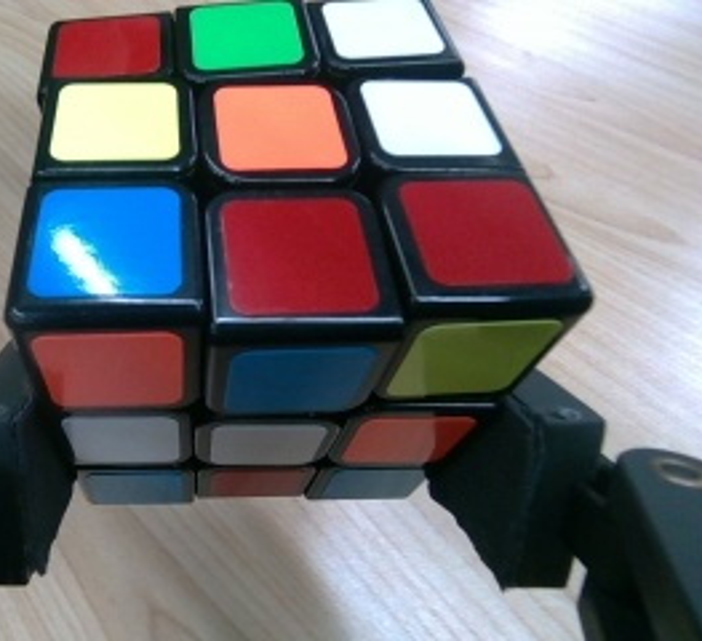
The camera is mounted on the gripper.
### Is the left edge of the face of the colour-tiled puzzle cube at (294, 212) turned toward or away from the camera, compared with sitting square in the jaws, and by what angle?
0 degrees

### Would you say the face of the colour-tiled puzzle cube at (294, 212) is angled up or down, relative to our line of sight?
up

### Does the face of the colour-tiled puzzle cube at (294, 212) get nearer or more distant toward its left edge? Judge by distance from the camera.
nearer

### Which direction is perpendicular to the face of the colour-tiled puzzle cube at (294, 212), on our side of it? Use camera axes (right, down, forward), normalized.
(0.22, -0.50, -0.84)

